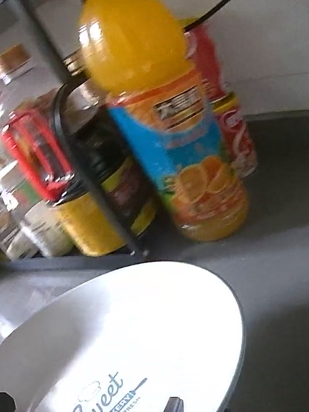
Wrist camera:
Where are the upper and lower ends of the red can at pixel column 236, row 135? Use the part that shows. column 221, row 95 and column 250, row 175
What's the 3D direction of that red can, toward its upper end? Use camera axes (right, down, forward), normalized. [-0.43, -0.73, -0.54]
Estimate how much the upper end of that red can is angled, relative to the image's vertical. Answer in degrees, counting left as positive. 20
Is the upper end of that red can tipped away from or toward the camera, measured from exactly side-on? toward the camera
